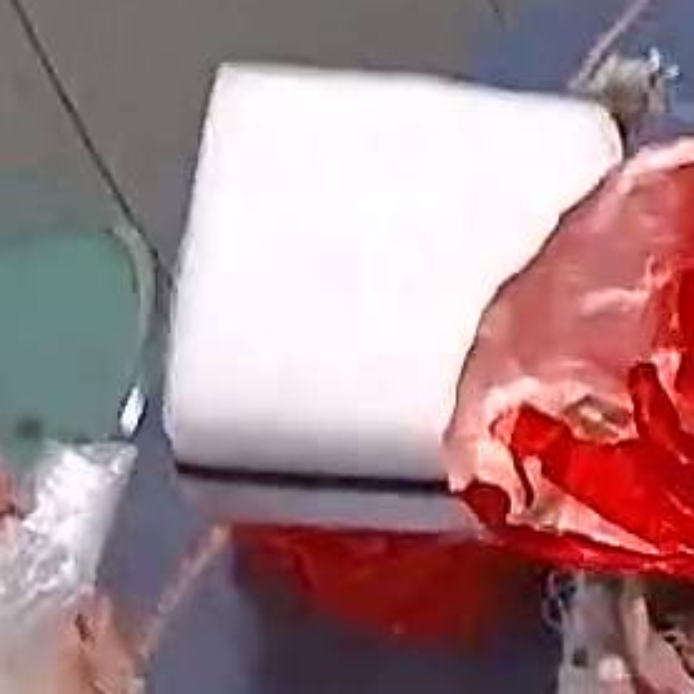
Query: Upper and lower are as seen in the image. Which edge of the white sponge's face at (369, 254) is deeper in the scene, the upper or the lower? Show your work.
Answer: Normal (right, down, forward): x=-0.33, y=-0.43, z=-0.84
Result: upper
